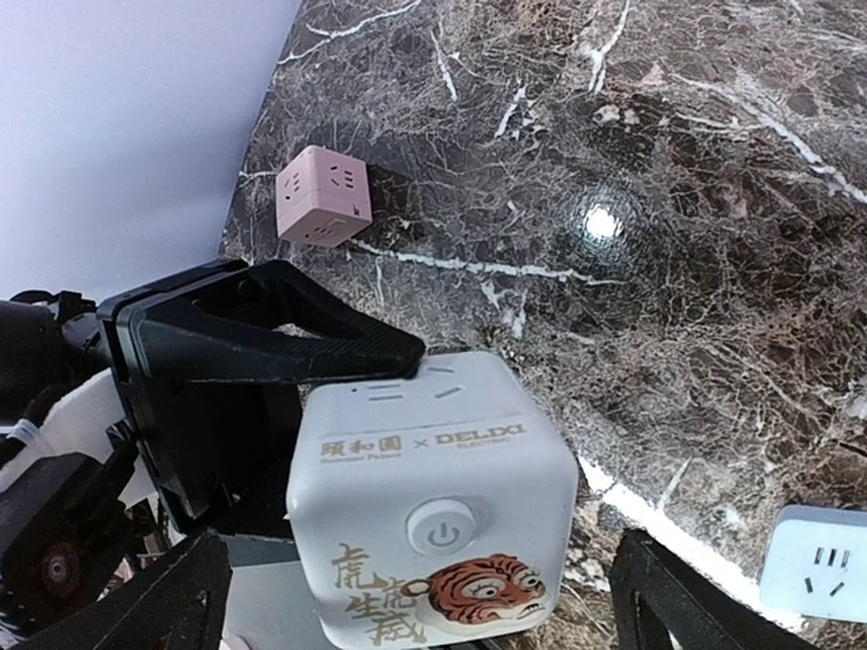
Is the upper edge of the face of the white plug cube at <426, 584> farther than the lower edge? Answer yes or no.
no
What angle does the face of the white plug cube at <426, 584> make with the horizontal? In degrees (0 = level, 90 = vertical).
54°
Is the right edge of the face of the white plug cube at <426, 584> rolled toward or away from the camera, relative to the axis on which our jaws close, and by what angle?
away from the camera by 7°
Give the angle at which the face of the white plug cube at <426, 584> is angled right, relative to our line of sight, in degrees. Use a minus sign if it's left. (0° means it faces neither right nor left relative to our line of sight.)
10
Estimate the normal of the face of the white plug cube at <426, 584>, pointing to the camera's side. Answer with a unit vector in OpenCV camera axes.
x=0.14, y=0.28, z=-0.95
